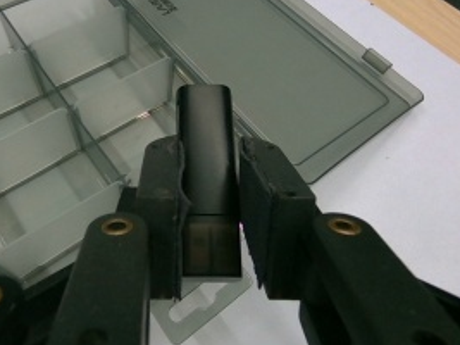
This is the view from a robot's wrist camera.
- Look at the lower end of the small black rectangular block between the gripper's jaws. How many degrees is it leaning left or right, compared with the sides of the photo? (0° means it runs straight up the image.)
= 5° right
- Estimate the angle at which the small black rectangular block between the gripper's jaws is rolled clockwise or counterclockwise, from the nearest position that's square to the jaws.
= 4° counterclockwise
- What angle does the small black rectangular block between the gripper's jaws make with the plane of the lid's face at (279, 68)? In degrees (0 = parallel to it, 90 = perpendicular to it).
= 10°
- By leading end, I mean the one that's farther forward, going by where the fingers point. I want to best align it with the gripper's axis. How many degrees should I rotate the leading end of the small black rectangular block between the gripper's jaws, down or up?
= turn it 51° down
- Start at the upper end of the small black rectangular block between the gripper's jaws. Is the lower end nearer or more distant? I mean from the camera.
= nearer
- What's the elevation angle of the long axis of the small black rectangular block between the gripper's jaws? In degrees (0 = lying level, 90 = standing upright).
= 10°
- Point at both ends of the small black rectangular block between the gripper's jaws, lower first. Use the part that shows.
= (217, 277) and (201, 84)
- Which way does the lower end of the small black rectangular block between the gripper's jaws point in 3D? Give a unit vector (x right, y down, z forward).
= (0.09, 0.96, -0.28)
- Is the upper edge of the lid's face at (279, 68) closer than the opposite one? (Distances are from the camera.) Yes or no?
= no
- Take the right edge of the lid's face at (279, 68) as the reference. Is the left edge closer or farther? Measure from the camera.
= closer
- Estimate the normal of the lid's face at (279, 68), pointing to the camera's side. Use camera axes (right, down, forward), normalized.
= (0.20, -0.45, -0.87)
